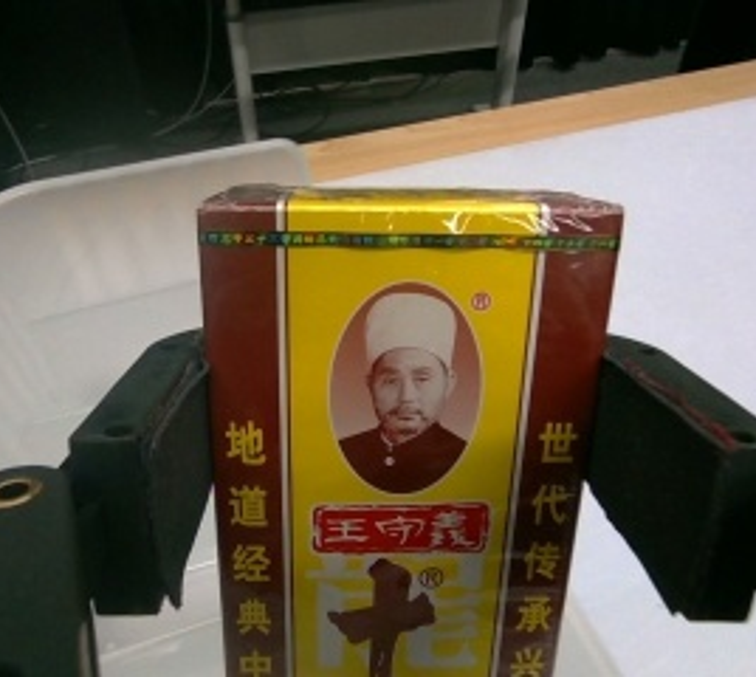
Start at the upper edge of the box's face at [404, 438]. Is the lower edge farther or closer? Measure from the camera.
farther
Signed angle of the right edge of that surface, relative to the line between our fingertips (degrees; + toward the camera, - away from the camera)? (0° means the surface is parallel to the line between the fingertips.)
0
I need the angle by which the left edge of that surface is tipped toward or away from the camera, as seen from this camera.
6 deg toward
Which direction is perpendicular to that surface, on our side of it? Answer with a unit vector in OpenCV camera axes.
(0.06, 0.25, -0.97)
